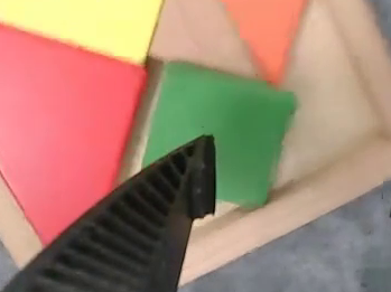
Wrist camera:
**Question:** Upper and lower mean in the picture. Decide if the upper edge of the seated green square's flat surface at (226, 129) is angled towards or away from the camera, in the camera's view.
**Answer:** Towards the camera

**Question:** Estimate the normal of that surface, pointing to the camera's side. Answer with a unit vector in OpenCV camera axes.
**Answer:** [-0.04, 0.31, -0.95]

